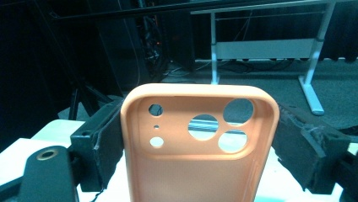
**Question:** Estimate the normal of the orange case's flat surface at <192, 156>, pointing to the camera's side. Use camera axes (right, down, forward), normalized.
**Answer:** [0.00, 0.31, -0.95]

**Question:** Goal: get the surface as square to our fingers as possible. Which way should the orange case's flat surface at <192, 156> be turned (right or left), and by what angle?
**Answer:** 0 deg

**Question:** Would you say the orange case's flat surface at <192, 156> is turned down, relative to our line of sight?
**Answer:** Yes

